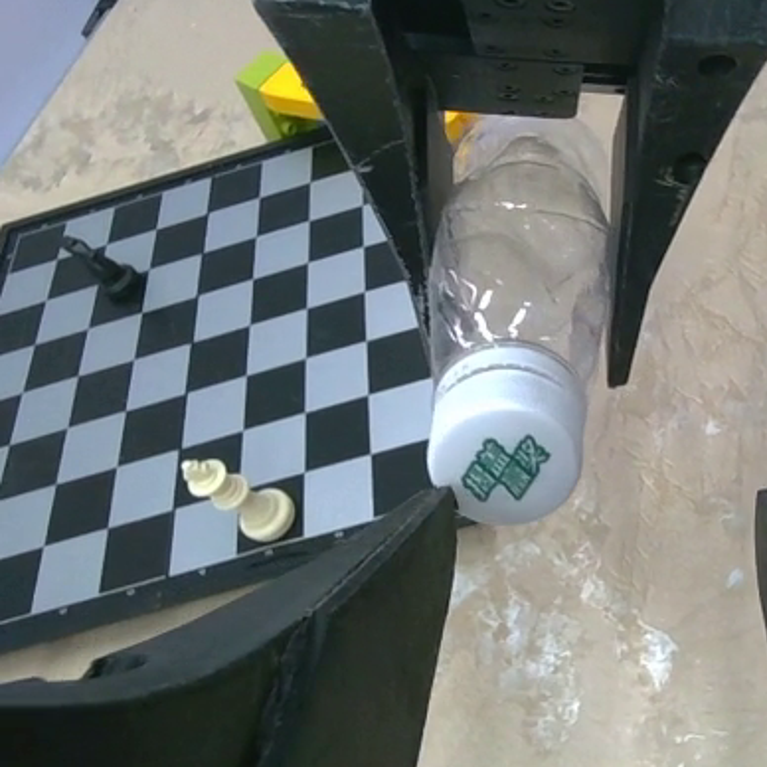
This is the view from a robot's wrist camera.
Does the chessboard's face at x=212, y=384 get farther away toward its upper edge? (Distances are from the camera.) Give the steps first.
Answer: Normal (right, down, forward): [-0.43, -0.50, -0.75]
Result: yes
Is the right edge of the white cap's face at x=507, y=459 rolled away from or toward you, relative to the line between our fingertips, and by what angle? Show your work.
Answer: Normal (right, down, forward): [-0.19, 0.44, -0.88]
Line between the fingertips: [0.95, 0.00, -0.31]
Result: 5° away from me
